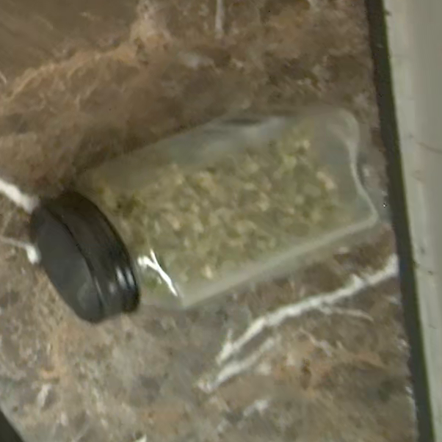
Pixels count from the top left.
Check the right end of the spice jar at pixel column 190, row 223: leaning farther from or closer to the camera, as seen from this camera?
Farther
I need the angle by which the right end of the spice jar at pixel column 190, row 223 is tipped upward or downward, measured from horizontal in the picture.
19 degrees up
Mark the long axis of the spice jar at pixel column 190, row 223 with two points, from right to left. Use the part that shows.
column 385, row 157 and column 44, row 272
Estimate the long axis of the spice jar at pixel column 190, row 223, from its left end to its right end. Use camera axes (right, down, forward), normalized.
x=0.72, y=-0.33, z=0.61
